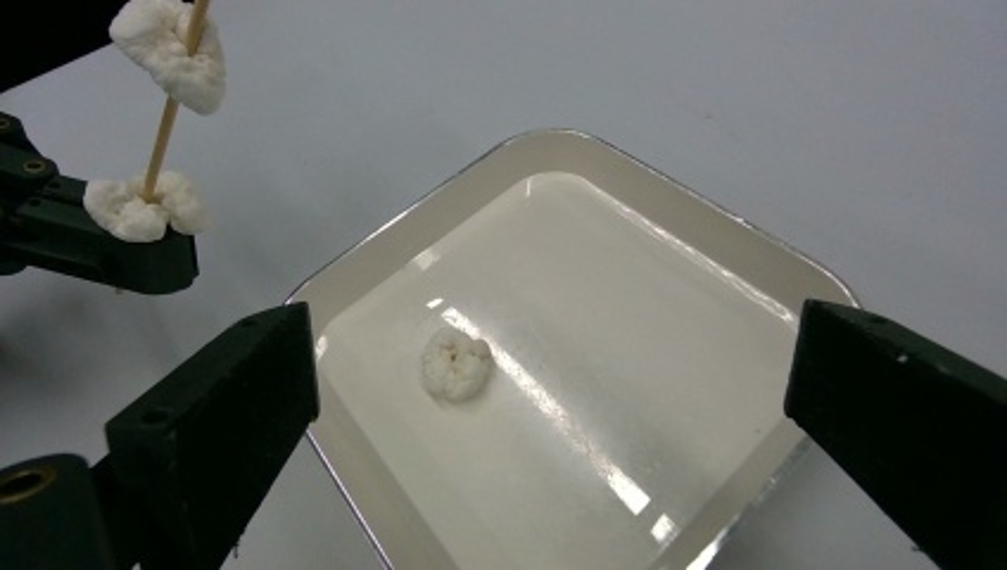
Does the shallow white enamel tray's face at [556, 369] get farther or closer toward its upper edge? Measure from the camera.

farther

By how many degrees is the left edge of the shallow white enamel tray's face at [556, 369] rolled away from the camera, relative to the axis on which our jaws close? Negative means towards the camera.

10

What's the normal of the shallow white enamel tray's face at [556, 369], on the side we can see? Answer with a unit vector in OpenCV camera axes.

x=-0.17, y=-0.57, z=-0.80

